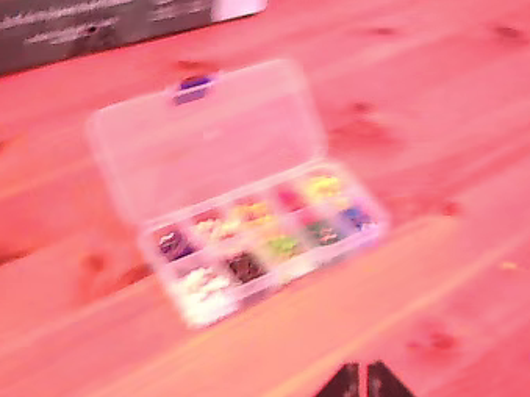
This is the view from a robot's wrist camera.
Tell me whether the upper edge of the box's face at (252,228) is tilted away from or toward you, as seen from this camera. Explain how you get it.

Normal (right, down, forward): [0.01, -0.74, -0.67]
Result: away

